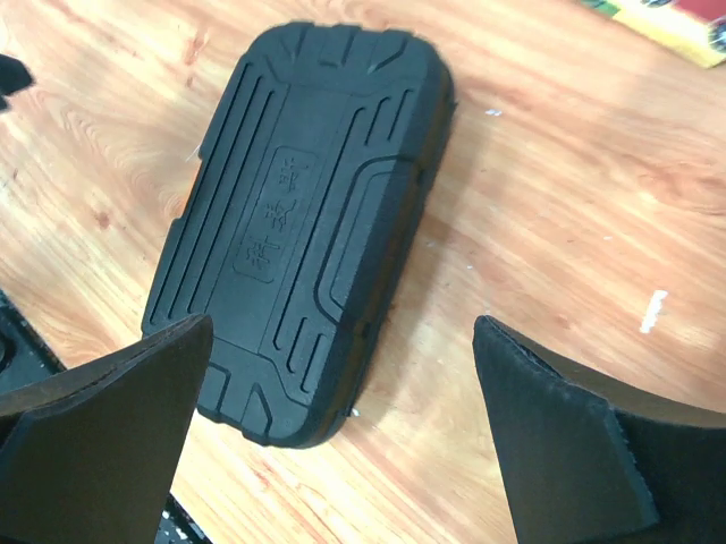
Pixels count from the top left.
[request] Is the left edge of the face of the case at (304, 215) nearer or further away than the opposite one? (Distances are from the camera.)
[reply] further away
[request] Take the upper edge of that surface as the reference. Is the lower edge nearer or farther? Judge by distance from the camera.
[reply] nearer
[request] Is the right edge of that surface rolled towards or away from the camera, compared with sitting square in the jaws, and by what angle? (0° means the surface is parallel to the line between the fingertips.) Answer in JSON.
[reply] {"direction": "towards", "degrees": 17}
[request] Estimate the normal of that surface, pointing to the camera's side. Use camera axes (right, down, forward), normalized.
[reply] (-0.29, -0.16, -0.94)
